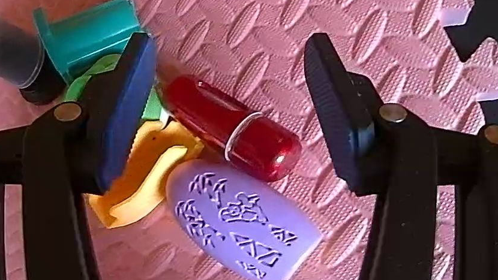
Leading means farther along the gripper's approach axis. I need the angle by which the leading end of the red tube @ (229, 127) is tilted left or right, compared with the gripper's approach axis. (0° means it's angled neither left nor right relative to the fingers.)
46° left
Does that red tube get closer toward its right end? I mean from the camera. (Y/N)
Y
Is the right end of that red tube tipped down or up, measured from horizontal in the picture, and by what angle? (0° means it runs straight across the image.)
36° down
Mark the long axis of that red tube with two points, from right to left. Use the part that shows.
(291, 169) and (170, 82)
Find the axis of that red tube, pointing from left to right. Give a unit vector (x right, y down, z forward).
(0.74, 0.55, -0.38)
